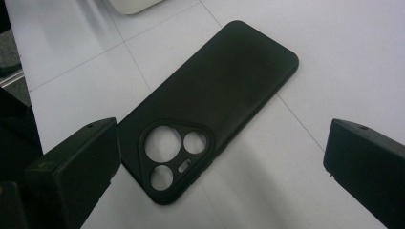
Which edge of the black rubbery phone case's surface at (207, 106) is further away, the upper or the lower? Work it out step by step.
Normal (right, down, forward): (-0.11, -0.37, -0.92)
Result: upper

